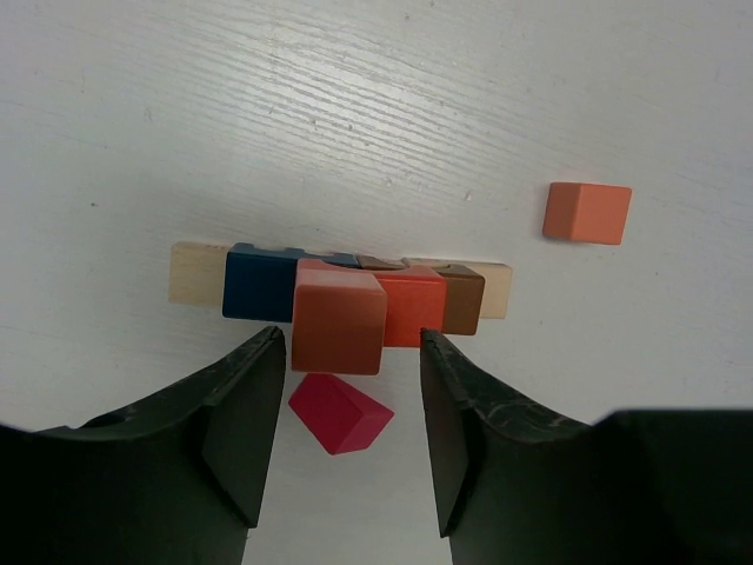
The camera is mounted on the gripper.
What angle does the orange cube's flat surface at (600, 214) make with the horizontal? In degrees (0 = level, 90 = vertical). 1°
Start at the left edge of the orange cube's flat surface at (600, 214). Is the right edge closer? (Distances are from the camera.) No
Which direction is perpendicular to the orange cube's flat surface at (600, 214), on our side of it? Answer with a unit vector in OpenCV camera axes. (0.14, 0.23, -0.96)
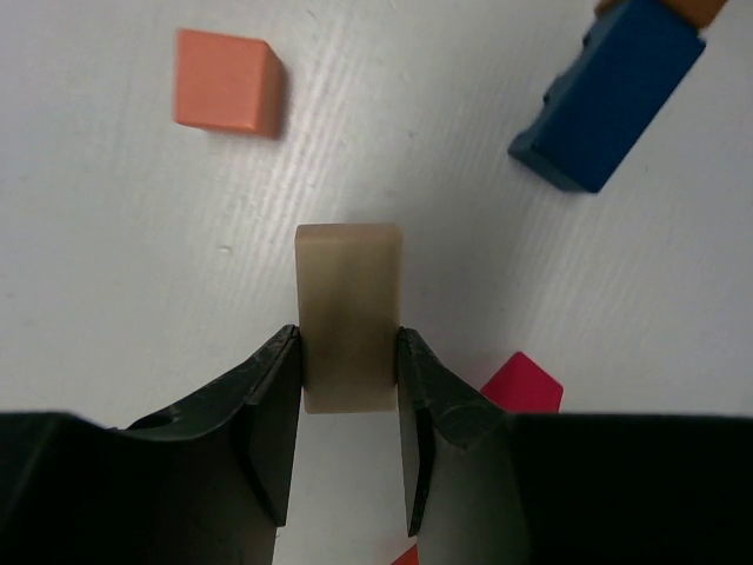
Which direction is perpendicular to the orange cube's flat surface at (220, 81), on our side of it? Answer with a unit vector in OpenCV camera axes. (0.03, 0.23, -0.97)
